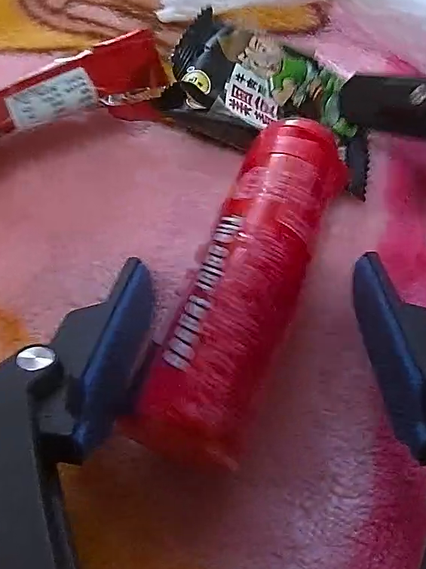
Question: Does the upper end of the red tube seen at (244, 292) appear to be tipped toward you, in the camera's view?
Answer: No.

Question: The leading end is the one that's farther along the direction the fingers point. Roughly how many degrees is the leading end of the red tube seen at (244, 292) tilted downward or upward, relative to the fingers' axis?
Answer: 34° up.

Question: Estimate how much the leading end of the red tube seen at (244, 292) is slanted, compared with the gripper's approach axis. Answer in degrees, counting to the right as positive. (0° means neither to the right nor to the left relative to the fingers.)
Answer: 25

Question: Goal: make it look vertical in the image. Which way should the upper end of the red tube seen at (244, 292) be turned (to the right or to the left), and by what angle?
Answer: Turn it 23° left.

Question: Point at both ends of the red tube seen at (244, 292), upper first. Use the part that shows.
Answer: (313, 121) and (169, 459)

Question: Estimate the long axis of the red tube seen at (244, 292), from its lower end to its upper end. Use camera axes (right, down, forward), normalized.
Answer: [0.39, -0.84, 0.38]

